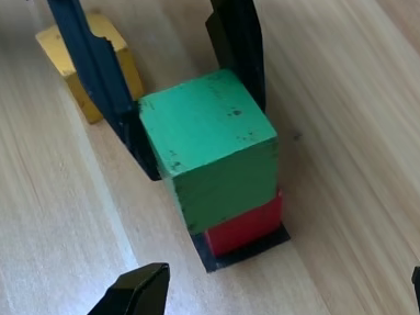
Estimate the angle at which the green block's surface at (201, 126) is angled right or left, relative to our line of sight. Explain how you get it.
Normal (right, down, forward): [-0.09, -0.66, -0.74]
Result: 8 degrees left.
